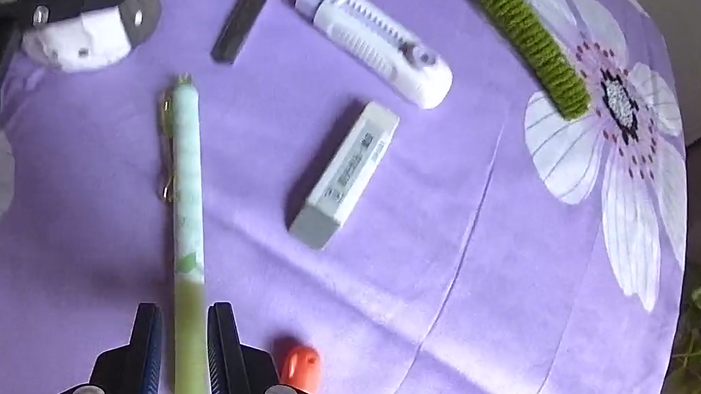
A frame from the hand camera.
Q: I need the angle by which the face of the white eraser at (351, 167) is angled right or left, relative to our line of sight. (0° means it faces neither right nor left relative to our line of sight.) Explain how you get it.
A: Normal (right, down, forward): x=0.32, y=-0.34, z=-0.89
Result: 20 degrees right
